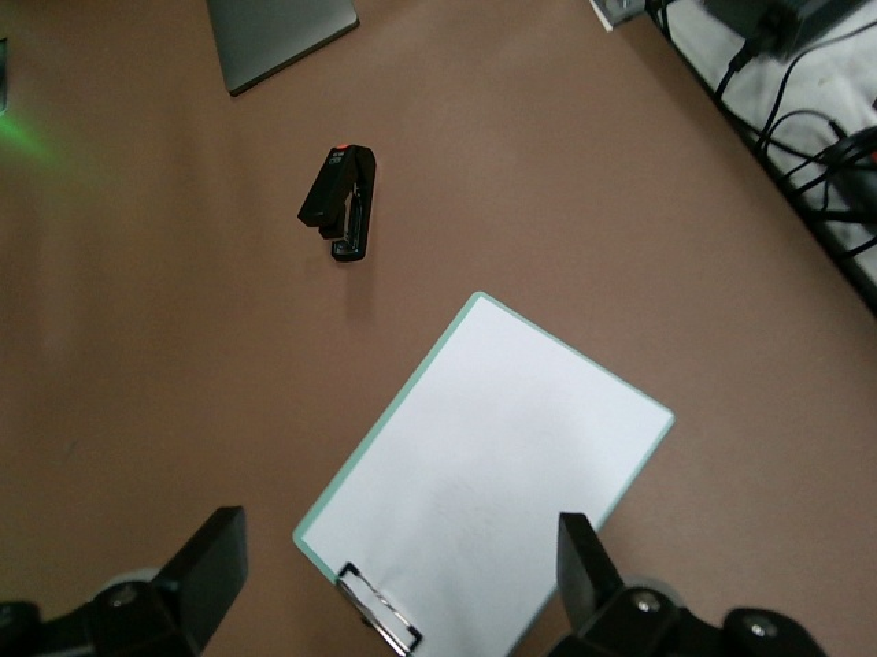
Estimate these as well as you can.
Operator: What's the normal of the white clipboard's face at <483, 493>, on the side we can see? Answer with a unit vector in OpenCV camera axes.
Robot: (-0.29, -0.32, -0.90)
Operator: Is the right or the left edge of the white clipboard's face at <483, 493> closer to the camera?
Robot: the right edge
